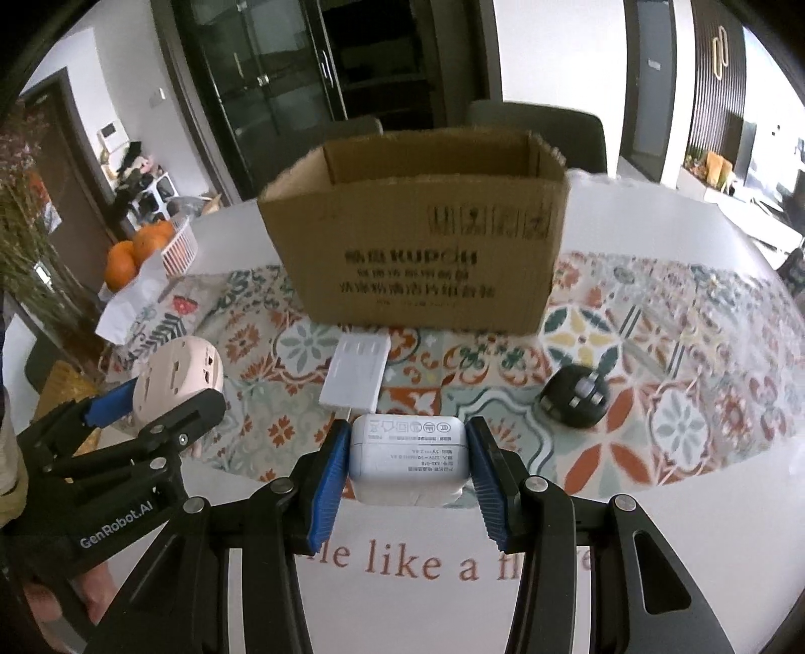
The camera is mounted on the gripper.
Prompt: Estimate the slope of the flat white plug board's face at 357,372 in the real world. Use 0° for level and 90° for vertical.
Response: 2°

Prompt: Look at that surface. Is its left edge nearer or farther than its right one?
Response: farther

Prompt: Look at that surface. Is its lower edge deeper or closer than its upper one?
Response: closer

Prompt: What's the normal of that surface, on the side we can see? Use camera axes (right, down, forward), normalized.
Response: x=-0.12, y=-0.64, z=-0.76

